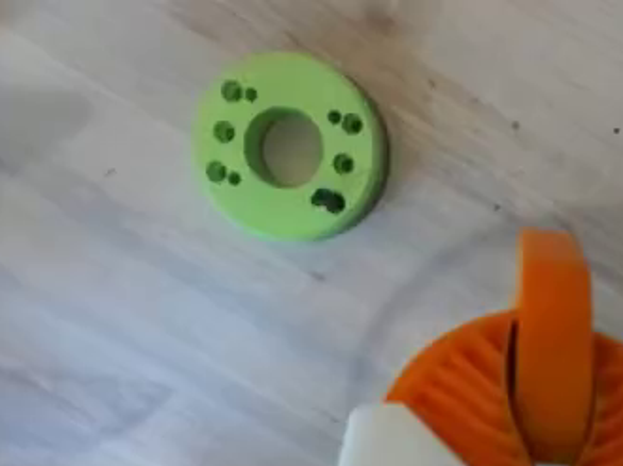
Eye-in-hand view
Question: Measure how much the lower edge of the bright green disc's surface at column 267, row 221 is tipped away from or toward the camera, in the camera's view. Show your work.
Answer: Normal (right, down, forward): (-0.31, 0.02, -0.95)
Result: 0 deg.

